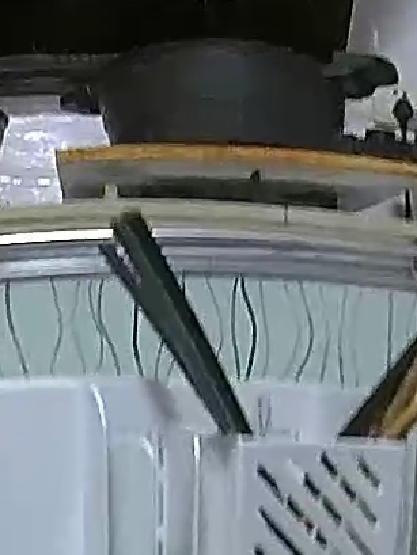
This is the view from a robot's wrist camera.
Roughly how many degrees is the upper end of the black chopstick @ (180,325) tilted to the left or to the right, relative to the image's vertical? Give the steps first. Ends: upper (118,216); lower (237,438)
Result: 28 degrees to the left.
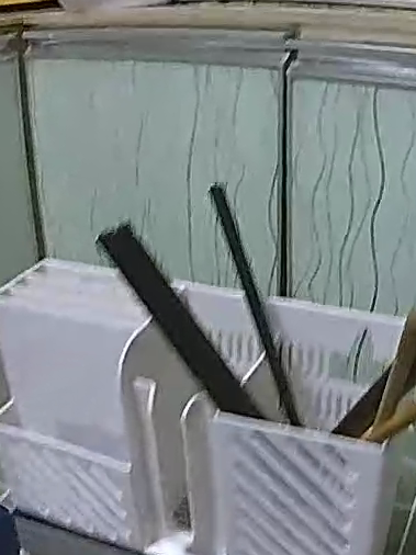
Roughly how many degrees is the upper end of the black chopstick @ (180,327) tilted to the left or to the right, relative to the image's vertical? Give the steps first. Ends: upper (111,227); lower (251,427)
Result: 35 degrees to the left.
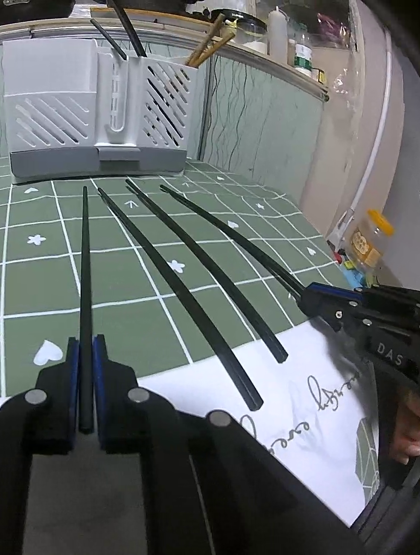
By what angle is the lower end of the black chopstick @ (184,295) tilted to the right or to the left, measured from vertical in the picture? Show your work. Ends: lower (258,409); upper (97,188)
Result: 36 degrees to the right.
